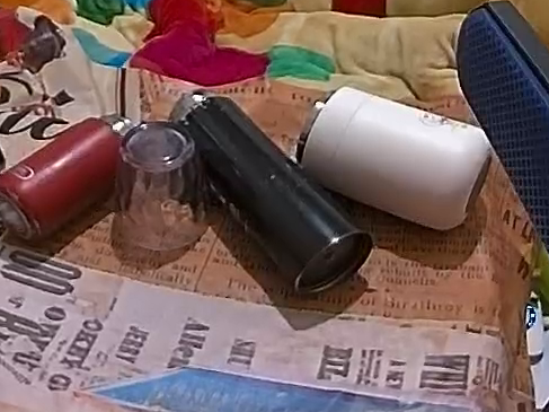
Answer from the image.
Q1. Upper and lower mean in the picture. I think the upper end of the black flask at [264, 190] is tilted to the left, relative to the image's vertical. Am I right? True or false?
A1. True

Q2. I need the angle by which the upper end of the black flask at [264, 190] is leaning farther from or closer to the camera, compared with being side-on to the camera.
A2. Farther by 35 degrees

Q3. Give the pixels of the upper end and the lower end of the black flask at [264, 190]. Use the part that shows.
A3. [187, 91] and [344, 285]

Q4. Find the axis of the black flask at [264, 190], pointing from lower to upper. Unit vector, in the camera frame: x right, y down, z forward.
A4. [-0.51, -0.67, 0.54]

